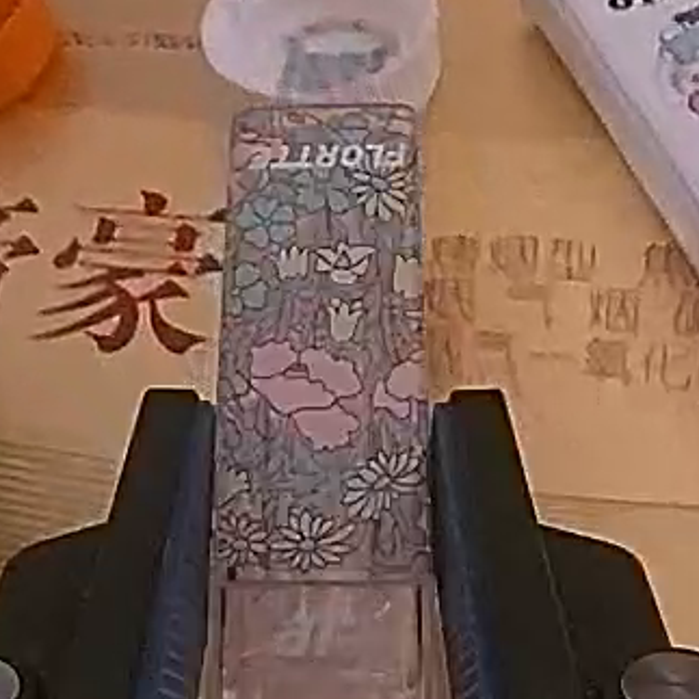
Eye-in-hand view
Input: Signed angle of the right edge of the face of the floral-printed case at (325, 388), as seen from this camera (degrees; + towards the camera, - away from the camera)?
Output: 9
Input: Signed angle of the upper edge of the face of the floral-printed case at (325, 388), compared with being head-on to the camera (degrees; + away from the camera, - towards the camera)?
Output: 18
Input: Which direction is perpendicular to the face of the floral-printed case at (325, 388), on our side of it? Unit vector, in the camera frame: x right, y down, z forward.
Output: (-0.14, -0.33, -0.93)
